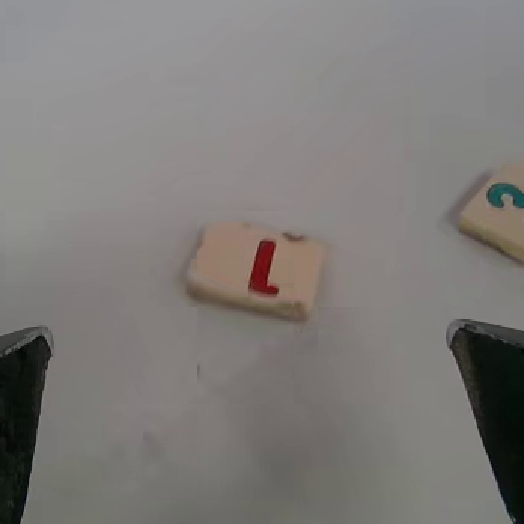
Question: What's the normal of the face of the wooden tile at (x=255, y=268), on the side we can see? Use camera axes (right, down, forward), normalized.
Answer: [0.08, -0.66, -0.75]

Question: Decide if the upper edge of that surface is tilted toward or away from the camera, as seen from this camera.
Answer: Away from the camera.

